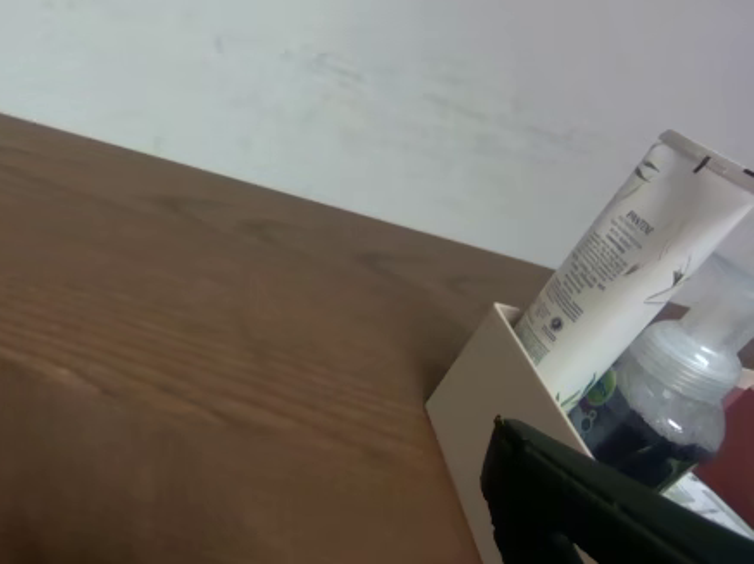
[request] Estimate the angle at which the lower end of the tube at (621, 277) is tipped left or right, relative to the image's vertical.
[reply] 38 deg left.
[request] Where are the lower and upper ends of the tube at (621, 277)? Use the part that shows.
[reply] (534, 389) and (722, 148)
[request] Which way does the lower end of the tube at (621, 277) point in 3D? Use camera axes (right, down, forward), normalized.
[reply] x=-0.47, y=0.83, z=0.28
